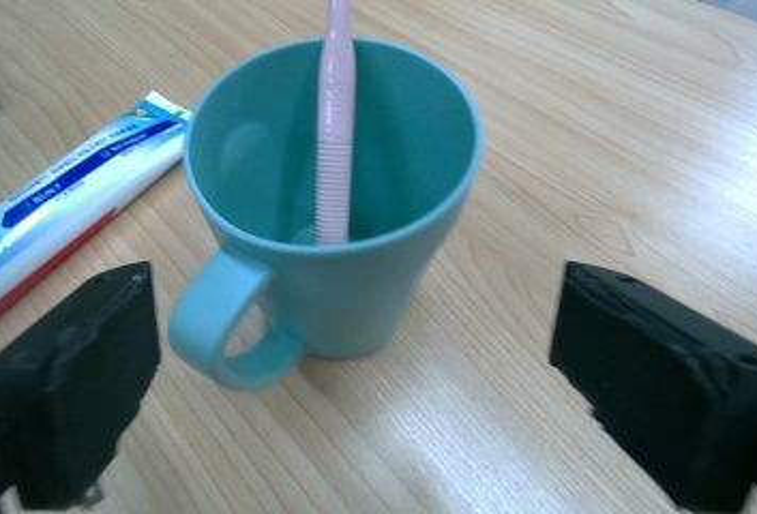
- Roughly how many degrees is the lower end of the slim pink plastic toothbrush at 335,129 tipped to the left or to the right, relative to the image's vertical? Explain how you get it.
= Ends: lower 332,243; upper 338,1
Result: Left by 1 degree
